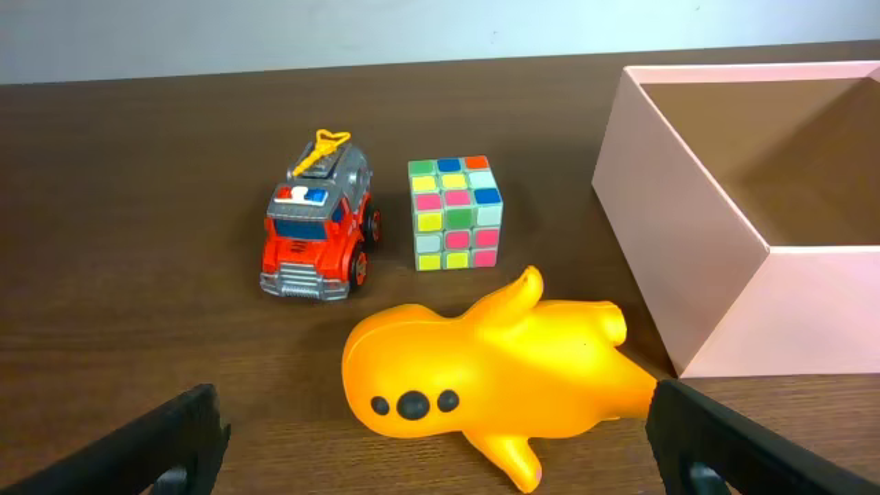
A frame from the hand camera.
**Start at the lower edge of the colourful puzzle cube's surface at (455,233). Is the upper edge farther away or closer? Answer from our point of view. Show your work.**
Normal (right, down, forward): [0.09, 0.73, -0.68]
Result: closer

